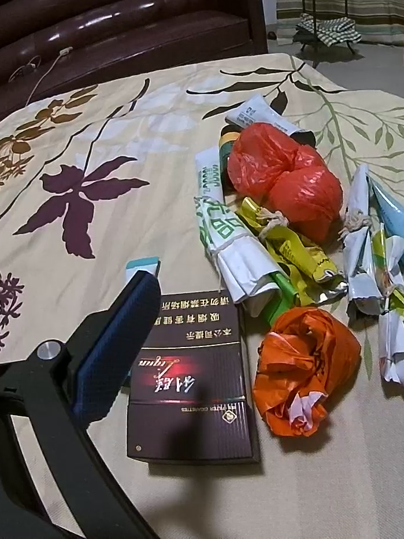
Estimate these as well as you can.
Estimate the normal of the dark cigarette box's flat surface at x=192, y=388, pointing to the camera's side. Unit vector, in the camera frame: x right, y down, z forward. (-0.25, -0.59, -0.77)
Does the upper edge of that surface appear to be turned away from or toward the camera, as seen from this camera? Away from the camera
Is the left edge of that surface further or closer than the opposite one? Further
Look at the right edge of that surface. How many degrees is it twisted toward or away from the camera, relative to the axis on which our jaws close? 4 deg toward the camera
